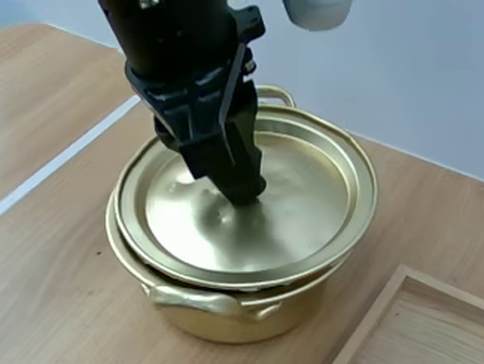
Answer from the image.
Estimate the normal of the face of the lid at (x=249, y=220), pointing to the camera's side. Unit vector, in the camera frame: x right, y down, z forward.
[-0.05, -0.77, -0.63]
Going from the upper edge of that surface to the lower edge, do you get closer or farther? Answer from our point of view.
Closer.
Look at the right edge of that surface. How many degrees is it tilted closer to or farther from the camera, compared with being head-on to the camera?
Closer to the camera by 3°.
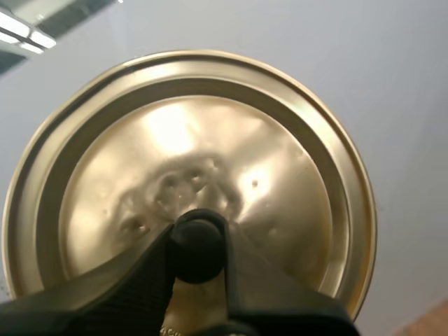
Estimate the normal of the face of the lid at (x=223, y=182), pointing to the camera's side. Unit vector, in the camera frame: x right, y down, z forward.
[0.02, 0.02, -1.00]
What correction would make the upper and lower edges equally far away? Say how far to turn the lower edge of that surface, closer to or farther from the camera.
Turn it closer to the camera by 4°.
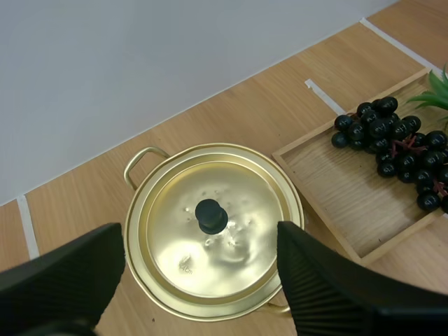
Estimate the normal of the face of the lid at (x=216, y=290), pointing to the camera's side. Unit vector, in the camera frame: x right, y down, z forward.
[-0.14, -0.45, -0.88]
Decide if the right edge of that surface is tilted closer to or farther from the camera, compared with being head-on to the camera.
Closer to the camera.
